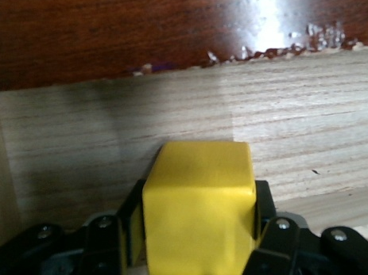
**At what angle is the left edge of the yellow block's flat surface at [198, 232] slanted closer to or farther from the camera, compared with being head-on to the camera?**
Farther from the camera by 5°

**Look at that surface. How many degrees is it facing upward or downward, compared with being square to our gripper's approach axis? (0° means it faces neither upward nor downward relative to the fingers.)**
Downward by 3°

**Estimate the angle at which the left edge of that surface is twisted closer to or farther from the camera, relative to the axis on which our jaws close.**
0°

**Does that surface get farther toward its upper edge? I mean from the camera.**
No

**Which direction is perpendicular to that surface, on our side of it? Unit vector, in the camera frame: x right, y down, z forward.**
x=-0.12, y=0.32, z=-0.94

